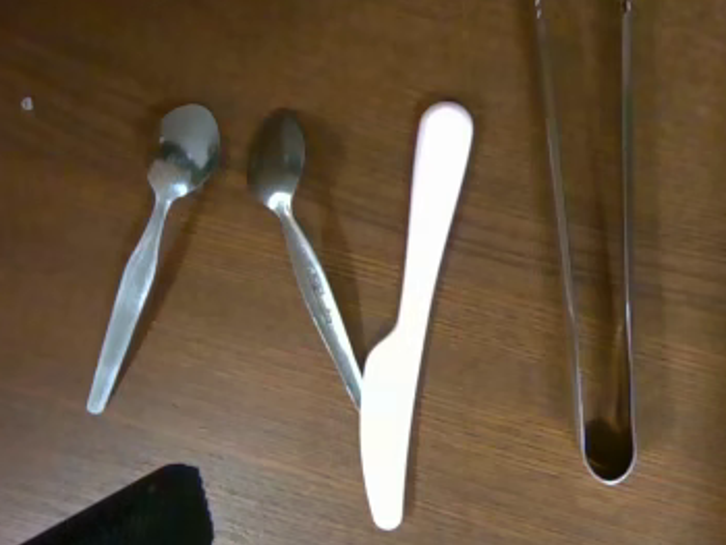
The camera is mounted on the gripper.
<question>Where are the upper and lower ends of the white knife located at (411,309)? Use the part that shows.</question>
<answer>(453,103) and (367,527)</answer>
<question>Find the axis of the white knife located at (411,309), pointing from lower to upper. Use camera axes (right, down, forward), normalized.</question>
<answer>x=0.19, y=-0.98, z=-0.06</answer>
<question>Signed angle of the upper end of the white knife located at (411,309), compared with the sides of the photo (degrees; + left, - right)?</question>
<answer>-11</answer>
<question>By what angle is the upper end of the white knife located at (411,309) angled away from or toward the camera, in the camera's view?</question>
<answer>Toward the camera by 6 degrees</answer>
